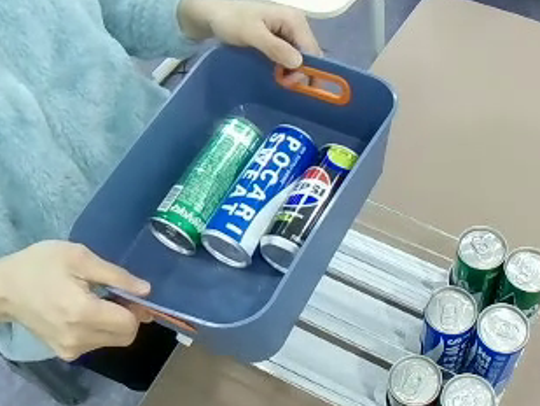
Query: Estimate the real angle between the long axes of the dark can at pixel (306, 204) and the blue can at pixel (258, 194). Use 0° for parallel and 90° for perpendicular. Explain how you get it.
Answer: Ends: upper (345, 145); lower (268, 263)
Axis, lower to upper (right, down, forward): [0.50, -0.74, 0.45]
Other ends: upper (300, 130); lower (217, 259)
Other axis, lower to upper: [0.49, -0.78, 0.38]
Result: 5 degrees
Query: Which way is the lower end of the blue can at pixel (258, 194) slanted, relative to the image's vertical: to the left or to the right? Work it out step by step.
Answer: Ends: lower (217, 259); upper (300, 130)
Result: Left
